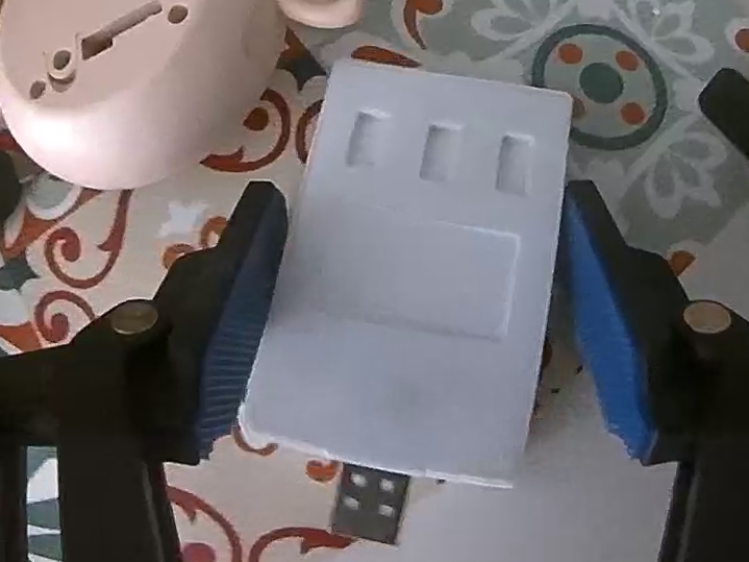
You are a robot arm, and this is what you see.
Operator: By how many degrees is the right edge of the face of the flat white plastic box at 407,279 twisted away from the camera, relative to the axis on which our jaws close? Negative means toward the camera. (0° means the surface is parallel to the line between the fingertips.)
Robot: -2
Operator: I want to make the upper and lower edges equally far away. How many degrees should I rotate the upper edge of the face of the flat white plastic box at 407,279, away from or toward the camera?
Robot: Turn it toward the camera by 7 degrees.
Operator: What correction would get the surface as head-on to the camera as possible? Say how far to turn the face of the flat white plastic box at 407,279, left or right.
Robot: Turn it right by 2 degrees.
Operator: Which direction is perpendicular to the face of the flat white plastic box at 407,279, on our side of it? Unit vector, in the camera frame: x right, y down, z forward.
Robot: (-0.08, -0.12, -0.99)
